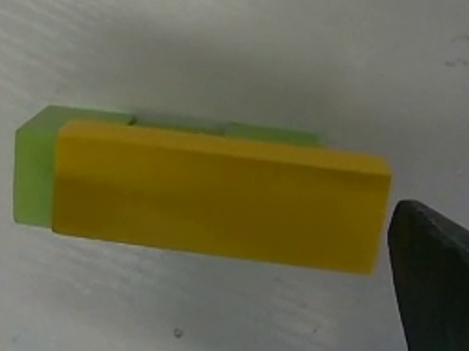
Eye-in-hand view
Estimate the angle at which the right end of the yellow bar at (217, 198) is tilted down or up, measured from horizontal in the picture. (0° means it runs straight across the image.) Down by 9°.
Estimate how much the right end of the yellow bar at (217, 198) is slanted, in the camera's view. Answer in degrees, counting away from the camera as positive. -2
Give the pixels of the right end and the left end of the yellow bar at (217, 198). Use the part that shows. (385, 223) and (52, 172)
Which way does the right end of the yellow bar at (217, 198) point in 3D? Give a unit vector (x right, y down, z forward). [0.99, 0.15, -0.02]
